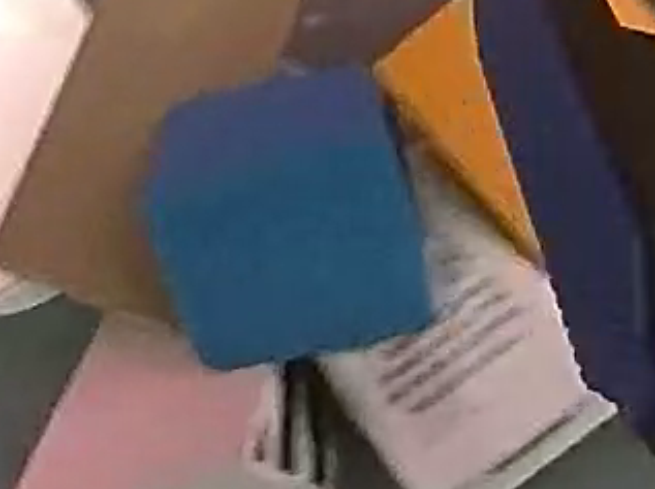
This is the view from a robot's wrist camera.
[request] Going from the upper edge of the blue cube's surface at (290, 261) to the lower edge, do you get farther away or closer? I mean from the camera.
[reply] Farther away
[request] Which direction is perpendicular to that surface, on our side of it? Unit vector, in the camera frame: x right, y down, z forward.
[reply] (-0.09, 0.48, -0.87)
